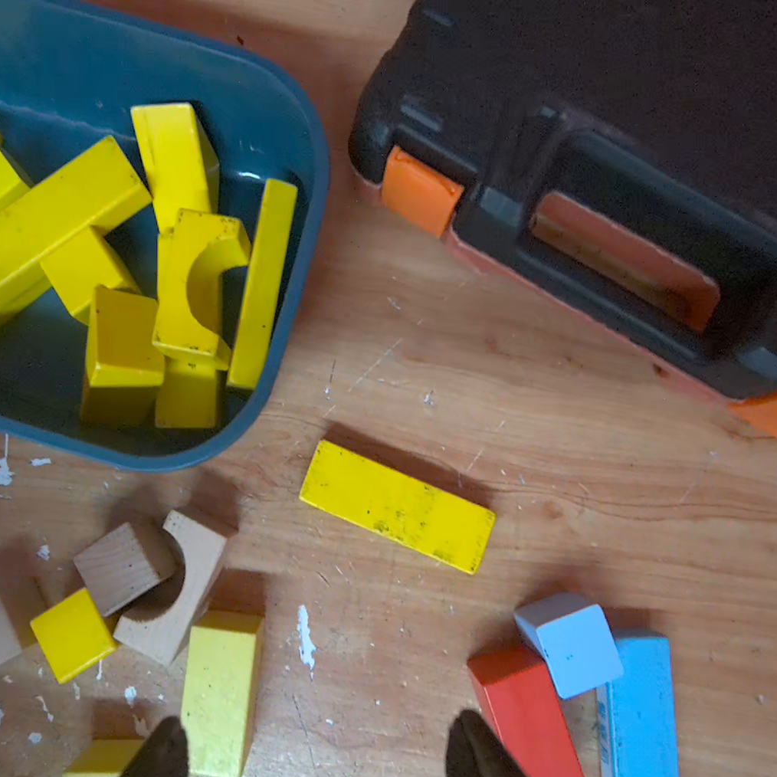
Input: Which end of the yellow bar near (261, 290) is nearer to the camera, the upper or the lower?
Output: lower
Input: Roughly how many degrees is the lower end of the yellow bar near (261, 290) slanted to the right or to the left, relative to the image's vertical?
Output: 11° left
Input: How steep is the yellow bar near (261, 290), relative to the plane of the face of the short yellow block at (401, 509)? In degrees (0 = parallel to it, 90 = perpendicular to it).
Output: 0°
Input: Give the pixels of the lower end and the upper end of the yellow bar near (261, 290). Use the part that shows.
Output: (241, 390) and (283, 181)
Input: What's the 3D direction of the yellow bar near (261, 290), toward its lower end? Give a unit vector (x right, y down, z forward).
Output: [-0.18, 0.96, -0.20]
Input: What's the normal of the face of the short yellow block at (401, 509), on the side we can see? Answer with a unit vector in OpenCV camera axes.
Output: [0.09, -0.19, -0.98]
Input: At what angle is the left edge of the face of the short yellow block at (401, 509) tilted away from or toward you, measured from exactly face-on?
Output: 6° toward
